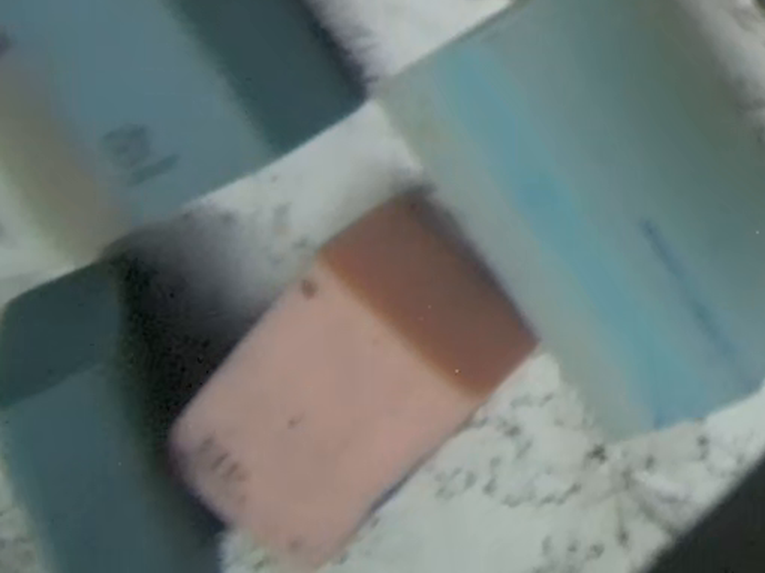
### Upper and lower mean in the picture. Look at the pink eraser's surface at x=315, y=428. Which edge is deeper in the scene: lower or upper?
Lower.

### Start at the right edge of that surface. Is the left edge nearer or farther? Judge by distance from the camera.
Farther.

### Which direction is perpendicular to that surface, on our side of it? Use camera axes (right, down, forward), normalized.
x=-0.67, y=0.57, z=-0.47

